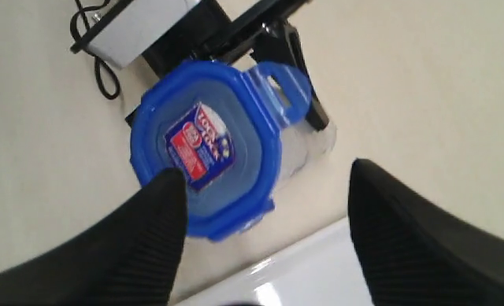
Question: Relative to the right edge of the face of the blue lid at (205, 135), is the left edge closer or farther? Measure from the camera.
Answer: farther

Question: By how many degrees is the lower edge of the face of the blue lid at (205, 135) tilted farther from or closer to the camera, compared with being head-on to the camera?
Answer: farther from the camera by 1°

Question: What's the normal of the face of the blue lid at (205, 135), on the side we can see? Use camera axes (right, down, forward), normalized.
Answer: x=-0.42, y=0.06, z=-0.91

